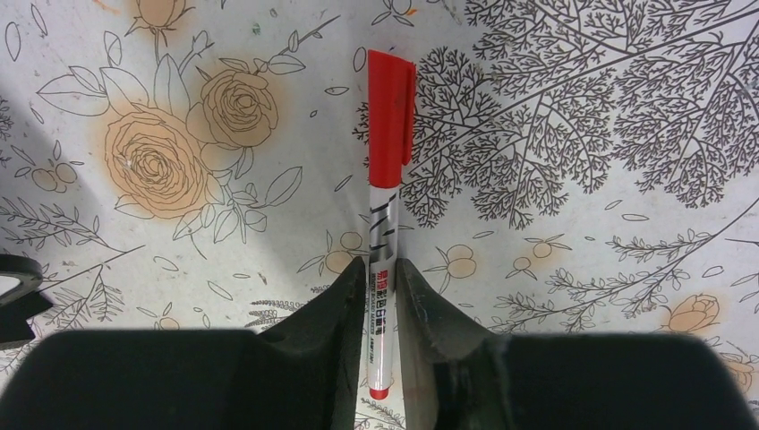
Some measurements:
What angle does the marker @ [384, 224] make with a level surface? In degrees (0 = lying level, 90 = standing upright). 0°
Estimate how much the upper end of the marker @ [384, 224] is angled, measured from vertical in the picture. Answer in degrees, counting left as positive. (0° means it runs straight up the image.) -2
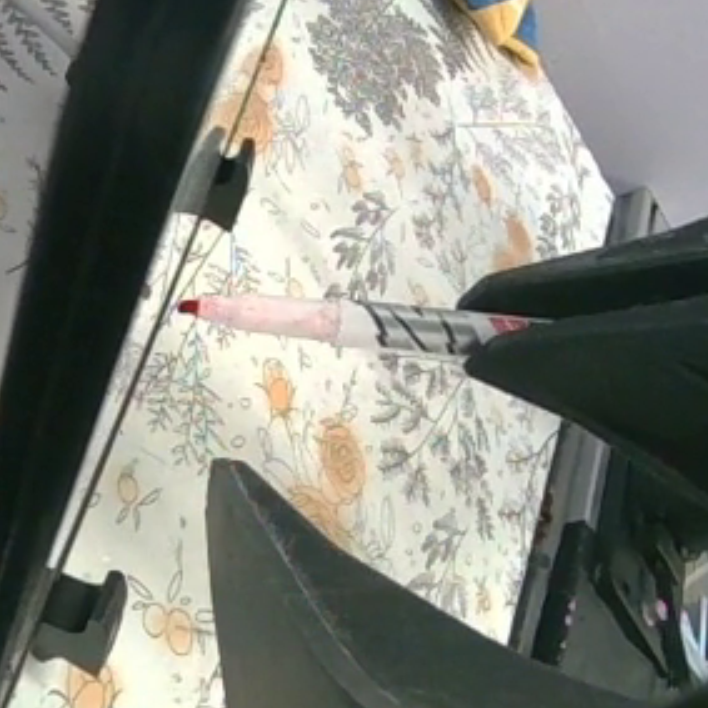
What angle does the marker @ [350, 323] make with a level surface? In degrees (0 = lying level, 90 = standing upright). 44°
